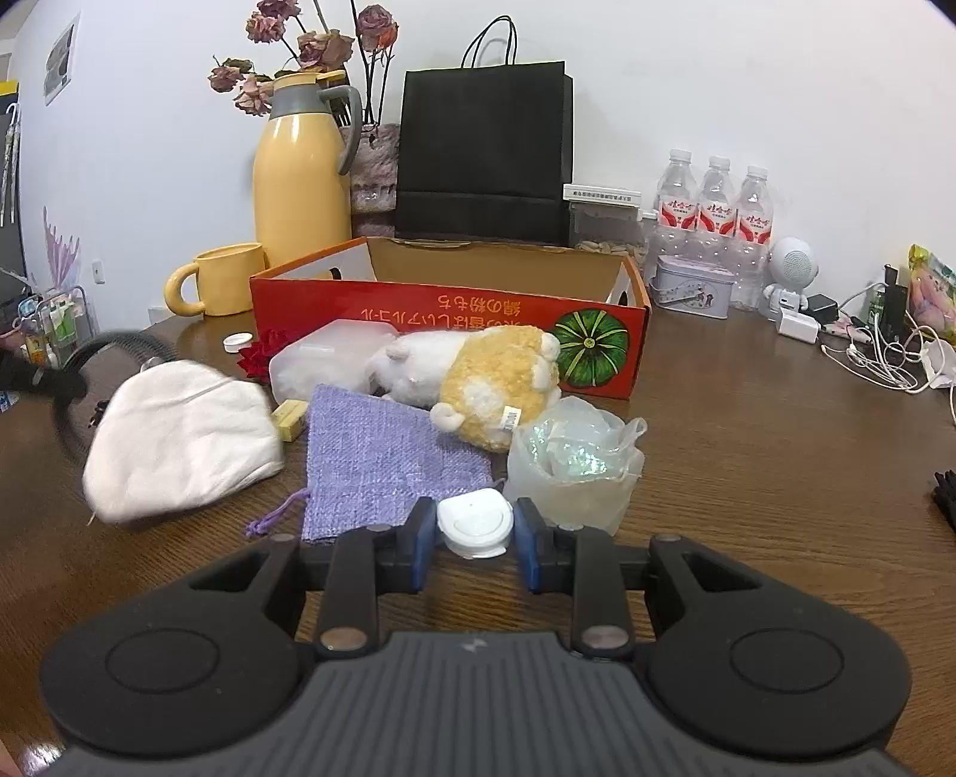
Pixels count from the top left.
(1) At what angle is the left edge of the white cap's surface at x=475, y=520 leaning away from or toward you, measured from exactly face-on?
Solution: 3 deg away from me
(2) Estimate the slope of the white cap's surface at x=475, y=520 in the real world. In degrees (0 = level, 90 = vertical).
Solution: 6 deg
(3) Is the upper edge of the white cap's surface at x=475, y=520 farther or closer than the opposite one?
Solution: farther
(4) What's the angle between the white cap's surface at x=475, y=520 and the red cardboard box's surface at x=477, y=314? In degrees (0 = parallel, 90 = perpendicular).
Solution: 86 deg
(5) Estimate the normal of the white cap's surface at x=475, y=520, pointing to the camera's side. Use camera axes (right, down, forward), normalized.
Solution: (-0.04, -0.84, -0.54)
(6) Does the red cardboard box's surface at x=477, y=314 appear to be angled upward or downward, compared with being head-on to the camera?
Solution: downward
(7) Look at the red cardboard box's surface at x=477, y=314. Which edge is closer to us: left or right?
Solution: the right edge
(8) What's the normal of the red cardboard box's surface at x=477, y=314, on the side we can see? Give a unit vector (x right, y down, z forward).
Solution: (-0.24, 0.46, -0.85)
